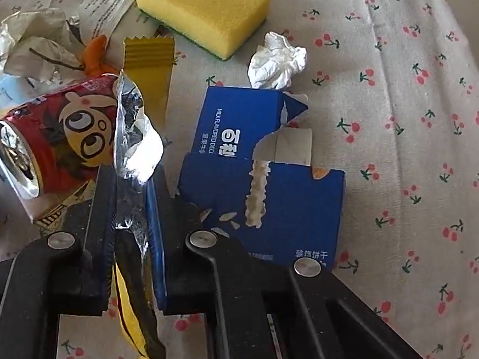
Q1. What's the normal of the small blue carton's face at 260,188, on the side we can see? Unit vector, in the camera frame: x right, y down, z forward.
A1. [-0.05, -0.35, -0.94]

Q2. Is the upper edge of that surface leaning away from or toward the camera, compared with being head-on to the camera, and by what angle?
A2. away by 19°

